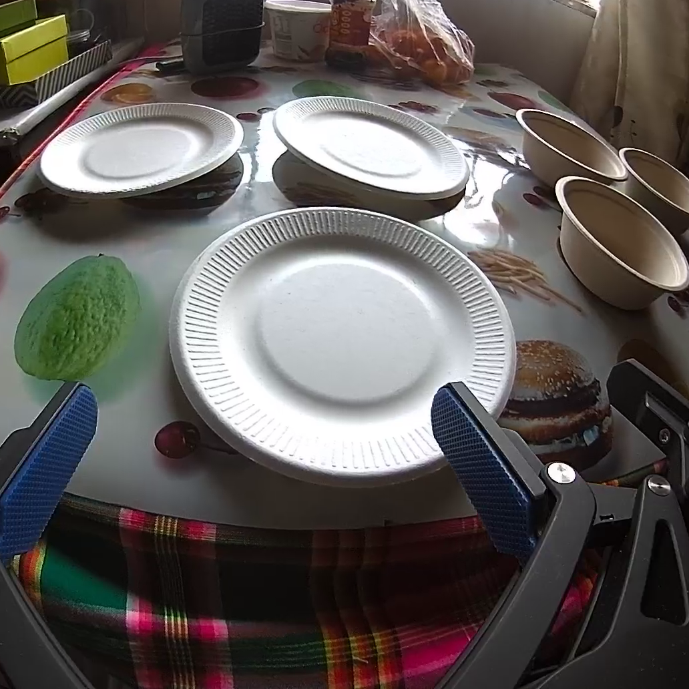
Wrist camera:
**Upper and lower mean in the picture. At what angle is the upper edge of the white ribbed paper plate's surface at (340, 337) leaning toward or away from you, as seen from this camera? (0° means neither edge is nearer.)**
37 degrees away

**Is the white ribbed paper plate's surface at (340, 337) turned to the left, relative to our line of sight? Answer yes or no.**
no

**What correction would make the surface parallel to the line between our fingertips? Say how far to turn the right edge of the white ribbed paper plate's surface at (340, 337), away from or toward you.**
turn it 1 degree away from me

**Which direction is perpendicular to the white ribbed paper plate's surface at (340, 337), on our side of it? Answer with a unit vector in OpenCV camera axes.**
x=0.16, y=-0.58, z=-0.80

